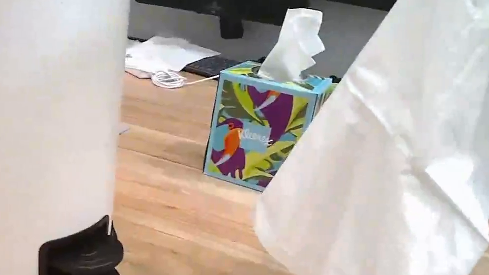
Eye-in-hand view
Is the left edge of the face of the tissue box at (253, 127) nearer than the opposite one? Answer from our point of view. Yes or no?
no

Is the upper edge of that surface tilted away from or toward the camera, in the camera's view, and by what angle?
14° toward

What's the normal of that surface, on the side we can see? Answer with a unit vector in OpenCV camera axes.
[-0.28, 0.25, -0.93]

